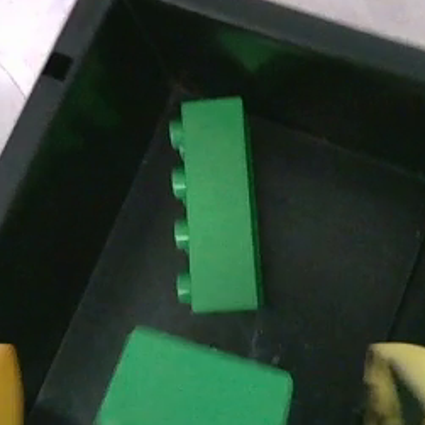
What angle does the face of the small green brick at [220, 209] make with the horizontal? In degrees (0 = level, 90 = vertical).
2 degrees
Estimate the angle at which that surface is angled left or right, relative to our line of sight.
left by 6 degrees
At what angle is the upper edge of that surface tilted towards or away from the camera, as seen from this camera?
away from the camera by 7 degrees
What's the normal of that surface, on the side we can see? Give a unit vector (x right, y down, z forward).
(-0.11, -0.11, -0.99)
